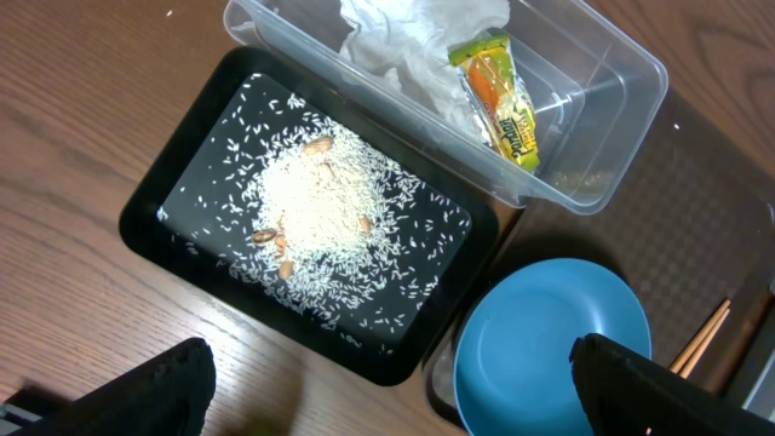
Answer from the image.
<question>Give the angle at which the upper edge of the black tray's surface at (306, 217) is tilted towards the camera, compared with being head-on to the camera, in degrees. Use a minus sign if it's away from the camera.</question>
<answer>4</answer>
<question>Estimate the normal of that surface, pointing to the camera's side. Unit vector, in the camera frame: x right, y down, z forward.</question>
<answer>(0.16, 0.08, -0.98)</answer>
